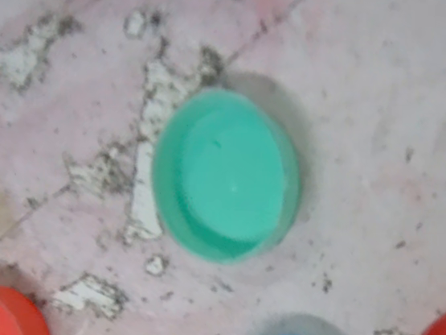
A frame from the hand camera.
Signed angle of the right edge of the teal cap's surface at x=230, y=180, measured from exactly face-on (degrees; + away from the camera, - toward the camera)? -28
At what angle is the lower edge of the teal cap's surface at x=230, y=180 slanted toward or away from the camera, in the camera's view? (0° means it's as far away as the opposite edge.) 1 degree away from the camera
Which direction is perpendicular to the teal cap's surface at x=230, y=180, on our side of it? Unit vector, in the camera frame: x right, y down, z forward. x=-0.48, y=0.00, z=-0.88
